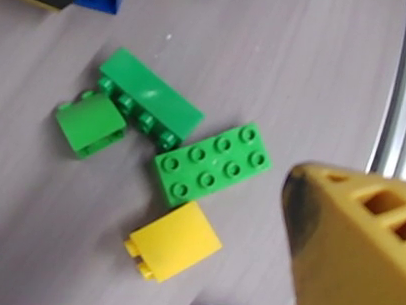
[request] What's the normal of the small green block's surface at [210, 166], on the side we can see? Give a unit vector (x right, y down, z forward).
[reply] (0.19, -0.18, -0.96)
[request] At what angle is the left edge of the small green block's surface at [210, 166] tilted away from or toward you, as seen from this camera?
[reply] 12 degrees toward me
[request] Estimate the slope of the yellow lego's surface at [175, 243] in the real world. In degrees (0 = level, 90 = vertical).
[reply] 1 degree
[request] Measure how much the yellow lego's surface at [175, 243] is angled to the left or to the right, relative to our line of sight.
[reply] 8 degrees to the right
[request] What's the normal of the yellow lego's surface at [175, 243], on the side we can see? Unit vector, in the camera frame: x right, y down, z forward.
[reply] (0.19, -0.17, -0.97)
